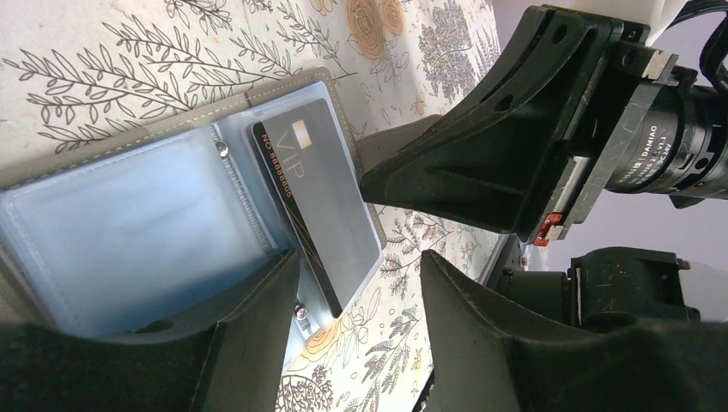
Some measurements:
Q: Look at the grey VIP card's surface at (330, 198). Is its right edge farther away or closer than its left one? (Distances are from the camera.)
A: farther away
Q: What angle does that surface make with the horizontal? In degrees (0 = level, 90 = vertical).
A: 5°
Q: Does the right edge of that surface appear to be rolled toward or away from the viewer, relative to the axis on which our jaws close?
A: away
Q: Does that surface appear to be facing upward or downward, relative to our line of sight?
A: up
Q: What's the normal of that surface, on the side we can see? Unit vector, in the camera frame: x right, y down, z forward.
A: x=0.86, y=-0.11, z=-0.50
